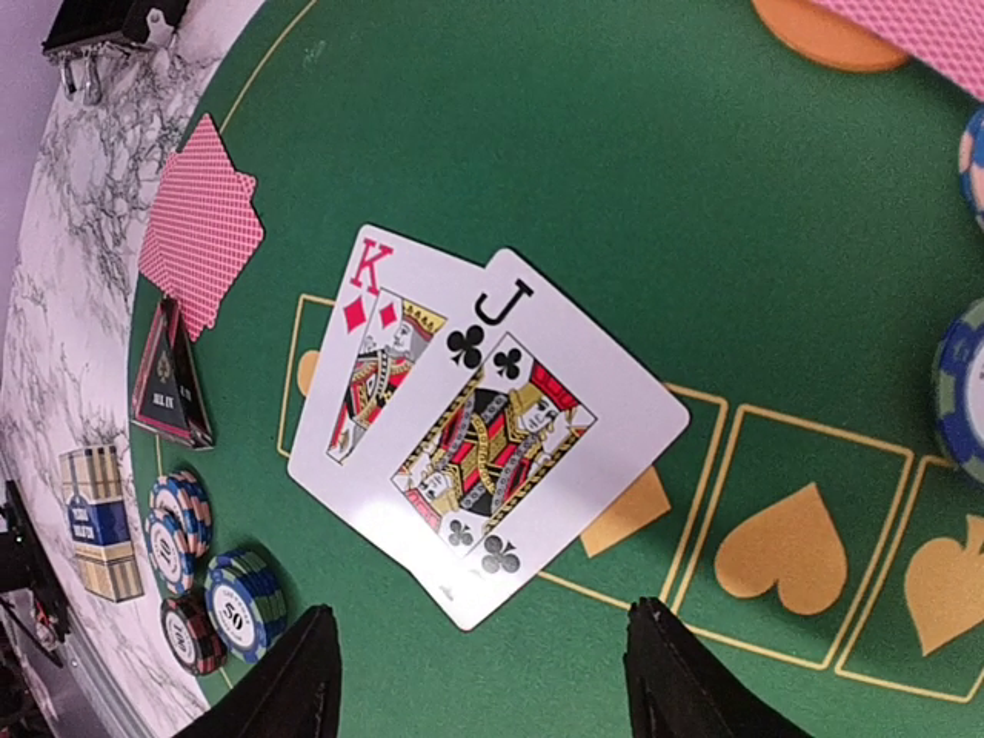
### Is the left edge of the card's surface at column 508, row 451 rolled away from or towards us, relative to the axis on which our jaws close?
Away from us

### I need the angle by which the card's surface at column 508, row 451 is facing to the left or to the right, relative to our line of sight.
To the left by 25°

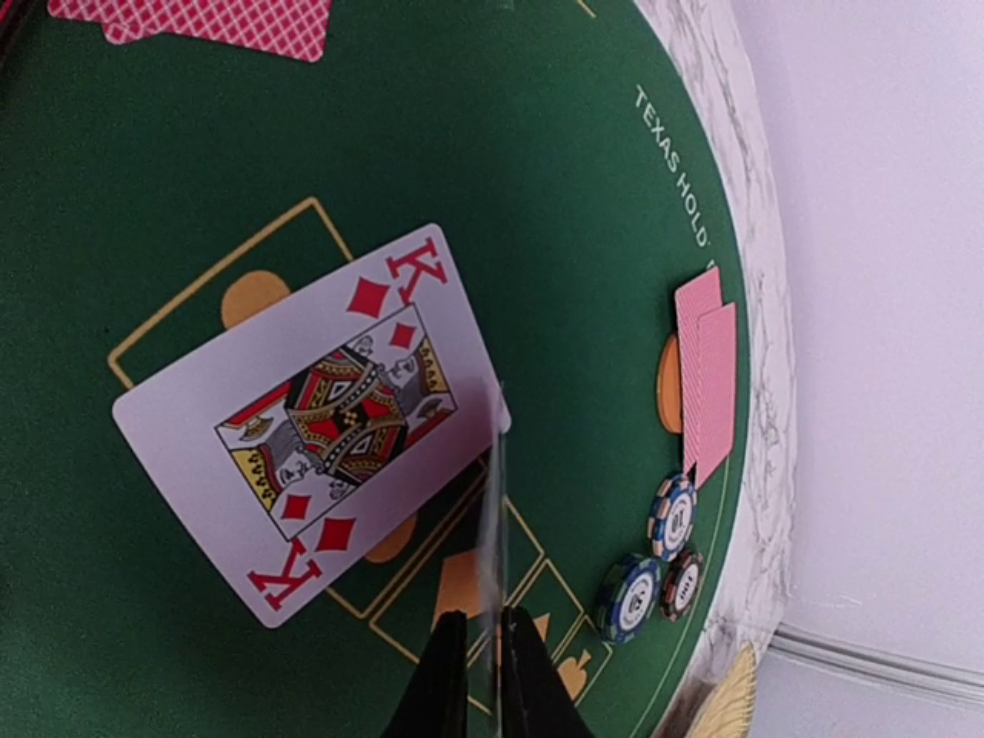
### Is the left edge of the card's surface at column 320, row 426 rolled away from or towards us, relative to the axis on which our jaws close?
Towards us

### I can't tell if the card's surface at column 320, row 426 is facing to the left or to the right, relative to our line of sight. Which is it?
To the right

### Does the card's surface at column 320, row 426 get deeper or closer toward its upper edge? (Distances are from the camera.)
Closer

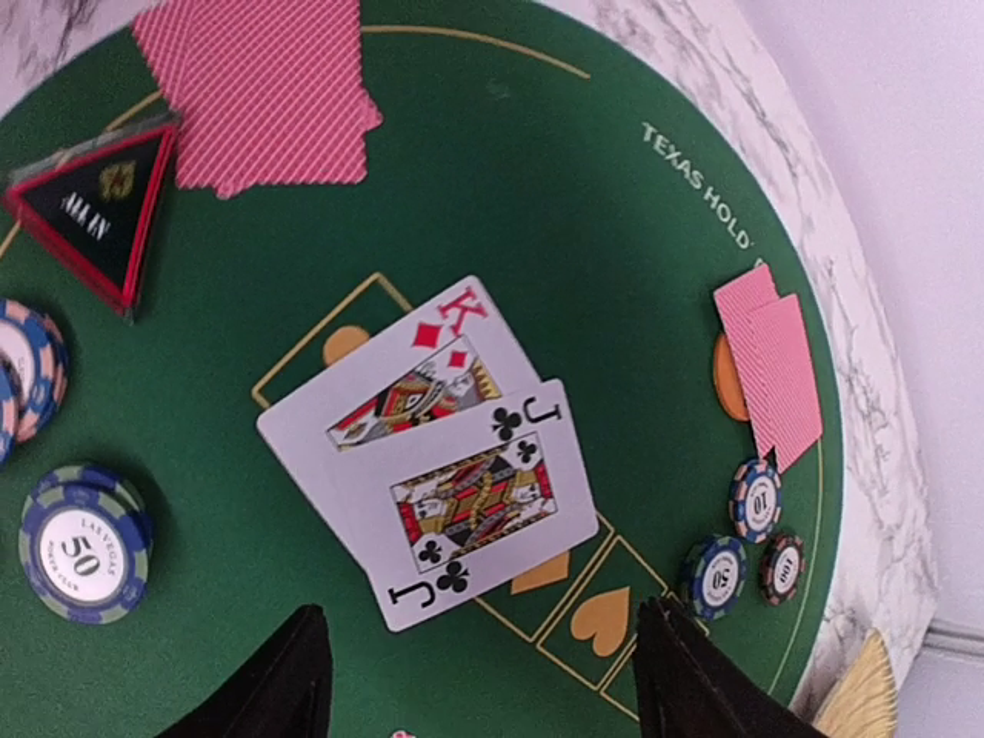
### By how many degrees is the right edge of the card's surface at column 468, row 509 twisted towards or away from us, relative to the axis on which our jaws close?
Away from us by 26°

